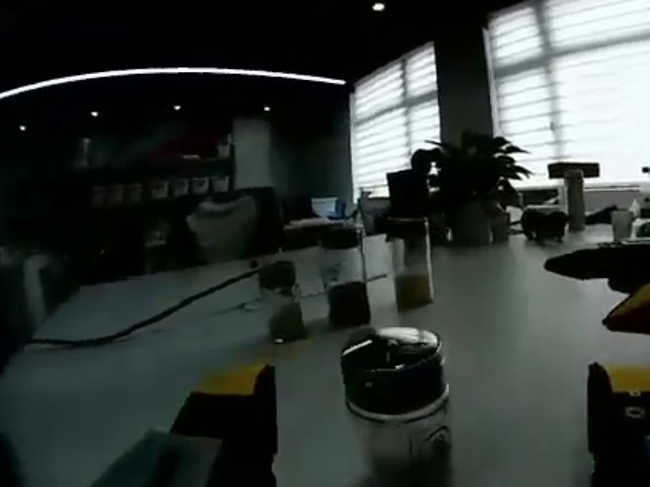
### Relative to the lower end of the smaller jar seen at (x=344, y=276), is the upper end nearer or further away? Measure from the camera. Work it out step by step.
Ends: upper (x=337, y=225); lower (x=353, y=326)
Axis, lower to upper (right, down, forward): [-0.14, -0.98, -0.12]
Result: nearer

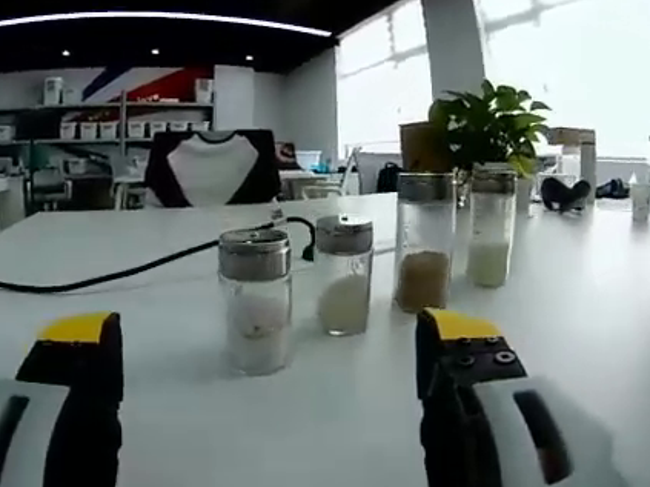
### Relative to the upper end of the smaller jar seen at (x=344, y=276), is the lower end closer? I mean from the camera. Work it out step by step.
Ends: lower (x=342, y=335); upper (x=345, y=215)
Axis, upper to lower (right, down, forward): [0.01, 0.98, 0.21]
Result: nope

